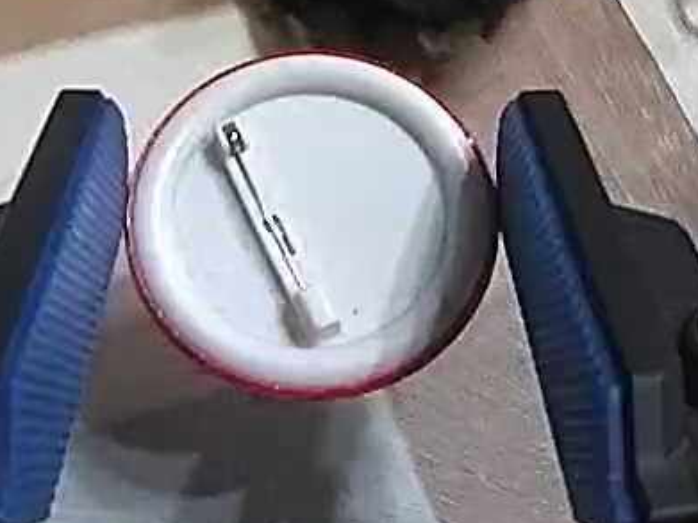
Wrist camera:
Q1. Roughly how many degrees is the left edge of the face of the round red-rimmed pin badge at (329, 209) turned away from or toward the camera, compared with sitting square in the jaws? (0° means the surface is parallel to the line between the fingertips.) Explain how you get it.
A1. Normal (right, down, forward): [-0.05, -0.34, -0.94]
Line between the fingertips: [1.00, -0.01, 0.05]
Result: 5 degrees away

